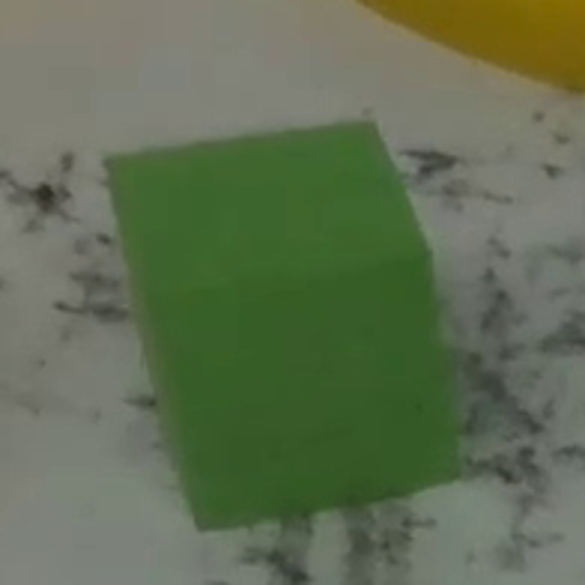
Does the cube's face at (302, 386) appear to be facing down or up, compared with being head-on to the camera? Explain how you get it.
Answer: Normal (right, down, forward): (0.10, 0.42, -0.90)
Result: Down.
